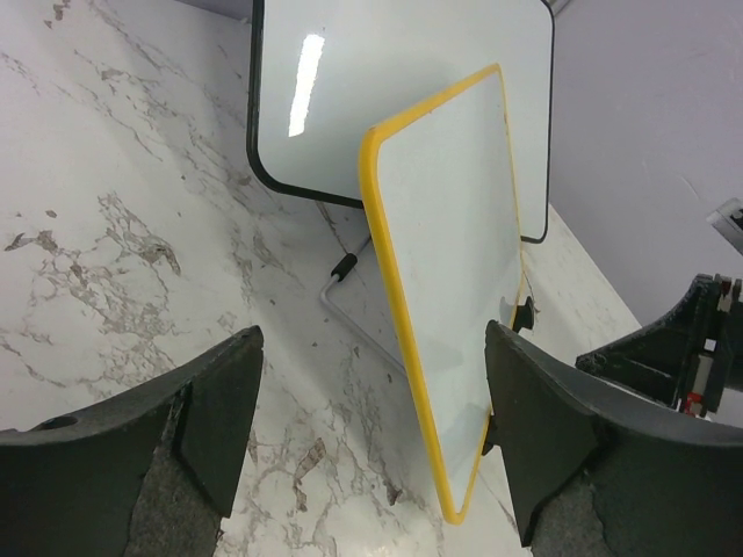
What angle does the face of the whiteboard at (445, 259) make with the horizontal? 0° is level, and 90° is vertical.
35 degrees
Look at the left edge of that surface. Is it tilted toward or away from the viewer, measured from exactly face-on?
toward the viewer
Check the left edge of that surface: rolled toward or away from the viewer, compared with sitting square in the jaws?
toward the viewer
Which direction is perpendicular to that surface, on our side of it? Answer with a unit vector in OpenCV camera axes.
(0.89, -0.05, -0.46)
